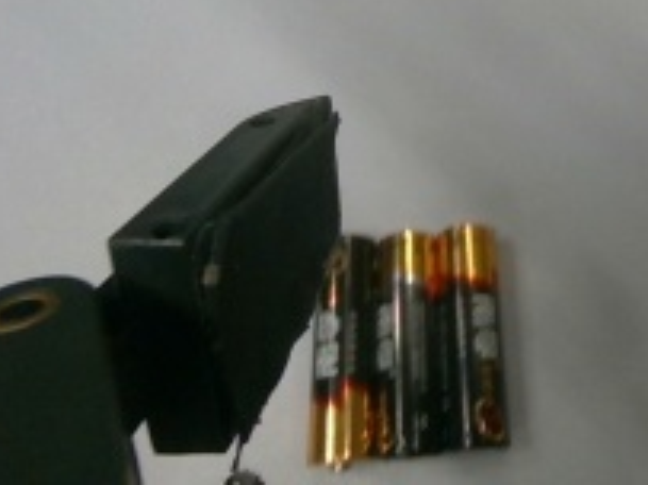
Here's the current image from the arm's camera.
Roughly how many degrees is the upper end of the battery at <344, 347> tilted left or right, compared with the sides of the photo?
3 degrees right
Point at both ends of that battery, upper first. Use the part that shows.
<351, 237> and <337, 467>
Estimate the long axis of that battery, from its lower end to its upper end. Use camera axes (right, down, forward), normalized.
x=0.05, y=-0.97, z=0.25
